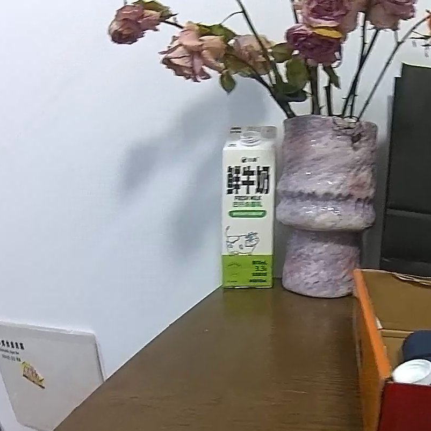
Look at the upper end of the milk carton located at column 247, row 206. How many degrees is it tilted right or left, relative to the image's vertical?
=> right by 2 deg
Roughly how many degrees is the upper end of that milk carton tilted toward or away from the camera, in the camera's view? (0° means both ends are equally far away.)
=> toward by 4 deg
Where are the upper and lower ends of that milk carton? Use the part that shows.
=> column 252, row 126 and column 245, row 287
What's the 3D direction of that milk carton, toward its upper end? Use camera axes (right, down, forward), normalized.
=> (0.00, -1.00, -0.09)
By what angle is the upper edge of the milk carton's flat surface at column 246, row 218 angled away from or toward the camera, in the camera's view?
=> toward by 6 deg
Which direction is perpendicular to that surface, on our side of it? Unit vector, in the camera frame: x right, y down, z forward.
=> (-0.16, 0.09, -0.98)
